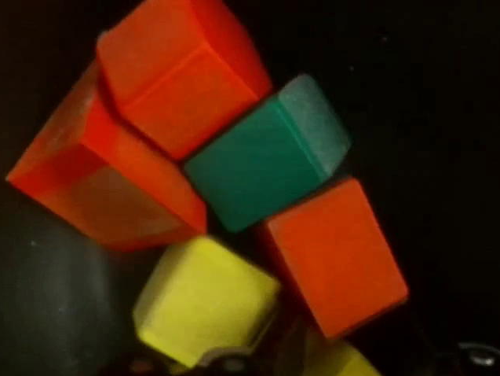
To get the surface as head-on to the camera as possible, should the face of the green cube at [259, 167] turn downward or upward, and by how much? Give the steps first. Normal (right, down, forward): [-0.17, 0.43, -0.89]
Result: Turn it up by 24 degrees
